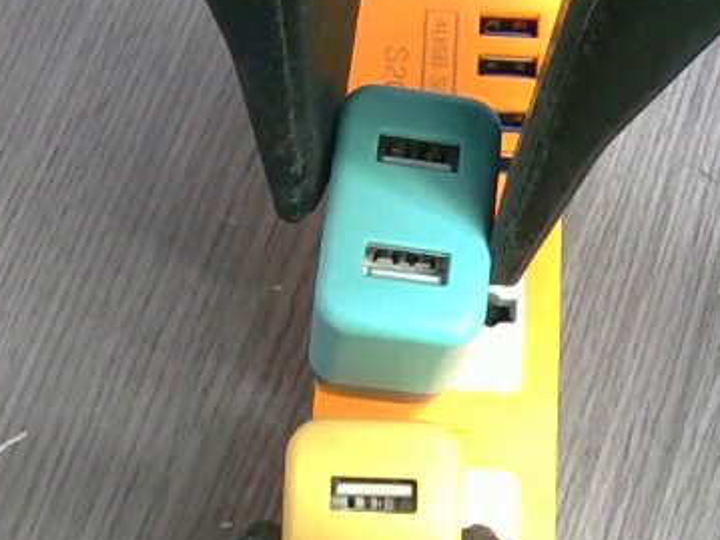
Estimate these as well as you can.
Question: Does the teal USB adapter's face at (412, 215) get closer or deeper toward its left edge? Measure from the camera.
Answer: closer

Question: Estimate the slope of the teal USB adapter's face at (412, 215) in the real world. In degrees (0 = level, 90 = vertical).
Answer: 2 degrees

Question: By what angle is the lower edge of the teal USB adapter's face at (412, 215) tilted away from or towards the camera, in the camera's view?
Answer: towards the camera by 22 degrees

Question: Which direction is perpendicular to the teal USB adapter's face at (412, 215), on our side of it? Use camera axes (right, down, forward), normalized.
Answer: x=0.08, y=-0.32, z=-0.95

